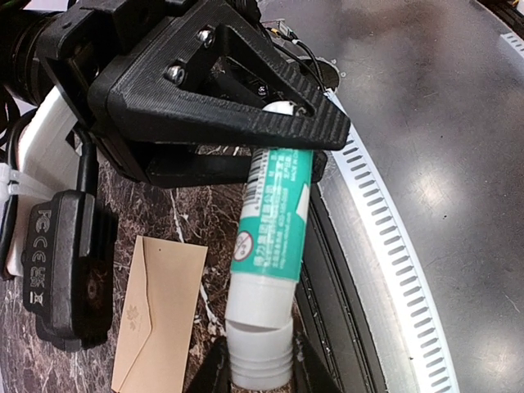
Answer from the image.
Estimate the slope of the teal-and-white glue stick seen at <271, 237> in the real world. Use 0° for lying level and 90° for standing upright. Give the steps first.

Ends: upper <284, 146>; lower <255, 326>
Axis, lower to upper (right, down, forward): [0.16, -0.94, 0.30]
Up: [-0.30, -0.36, -0.89]
Result: 1°

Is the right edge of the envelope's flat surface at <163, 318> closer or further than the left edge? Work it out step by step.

Normal (right, down, forward): [-0.28, -0.35, -0.89]
Result: closer

